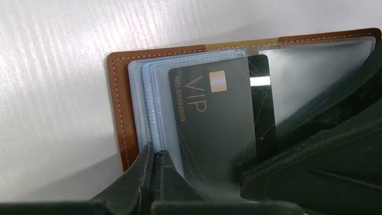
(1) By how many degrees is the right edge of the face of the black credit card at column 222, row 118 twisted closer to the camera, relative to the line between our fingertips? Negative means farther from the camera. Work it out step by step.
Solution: Normal (right, down, forward): (0.11, 0.10, -0.99)
Line between the fingertips: (1.00, 0.00, 0.08)
Result: -2
